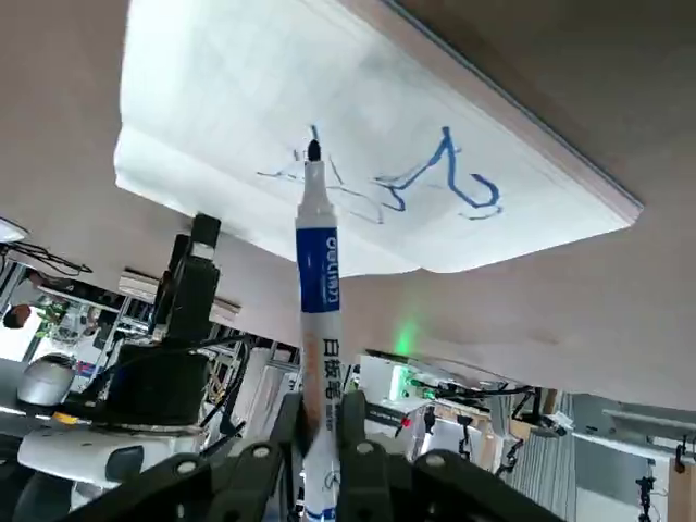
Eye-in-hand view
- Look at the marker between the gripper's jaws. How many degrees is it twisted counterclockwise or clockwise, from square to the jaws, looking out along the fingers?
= CCW by 1 deg
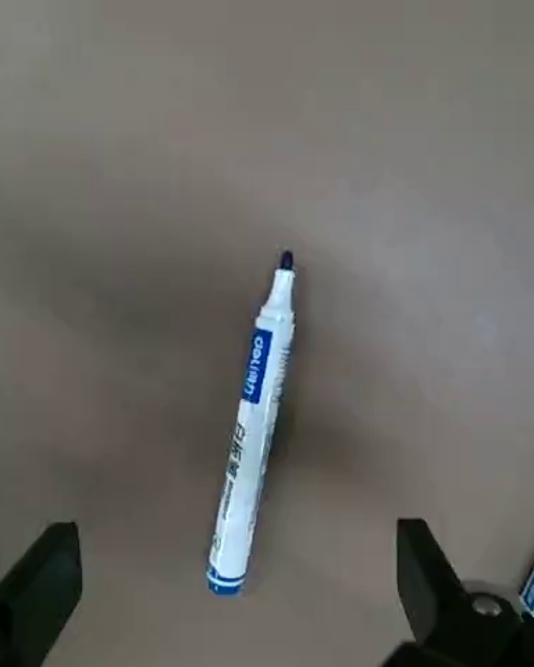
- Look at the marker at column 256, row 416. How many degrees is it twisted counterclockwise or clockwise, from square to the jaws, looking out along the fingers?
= CW by 12 deg
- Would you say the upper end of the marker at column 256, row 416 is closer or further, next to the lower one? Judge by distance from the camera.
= closer
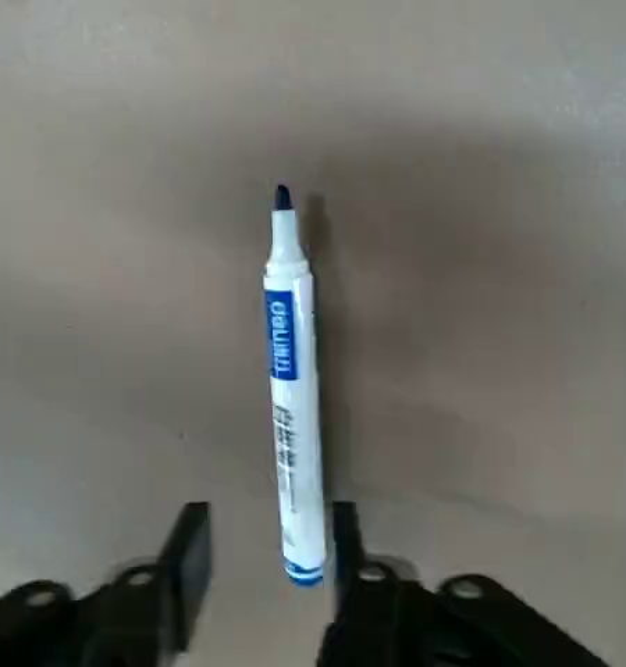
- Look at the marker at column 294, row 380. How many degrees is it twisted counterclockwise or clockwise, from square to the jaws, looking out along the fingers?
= CCW by 3 deg
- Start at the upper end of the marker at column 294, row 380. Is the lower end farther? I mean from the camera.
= yes
